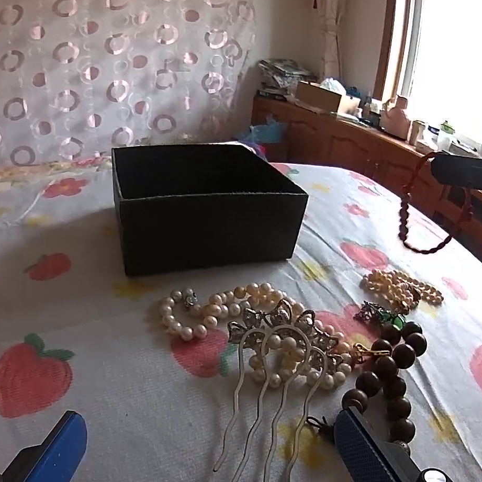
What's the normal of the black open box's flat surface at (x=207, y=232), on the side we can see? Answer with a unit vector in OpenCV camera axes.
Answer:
[0.37, 0.52, -0.77]
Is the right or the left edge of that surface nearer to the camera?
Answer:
left
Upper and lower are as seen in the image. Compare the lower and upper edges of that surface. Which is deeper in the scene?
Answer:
lower
